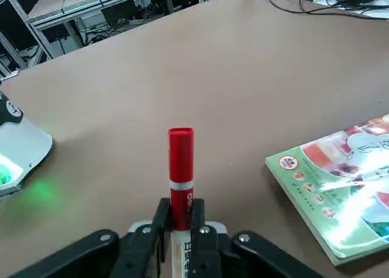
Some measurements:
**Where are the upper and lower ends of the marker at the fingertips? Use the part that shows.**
column 179, row 127 and column 182, row 277

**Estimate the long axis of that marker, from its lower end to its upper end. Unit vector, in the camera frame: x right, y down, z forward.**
[-0.01, -0.97, -0.26]

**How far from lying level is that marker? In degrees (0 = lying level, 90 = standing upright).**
58 degrees

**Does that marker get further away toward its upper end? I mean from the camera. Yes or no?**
no

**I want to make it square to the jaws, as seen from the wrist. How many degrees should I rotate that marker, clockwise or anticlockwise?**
0 degrees

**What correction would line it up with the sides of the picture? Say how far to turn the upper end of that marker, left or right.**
turn it right by 1 degree

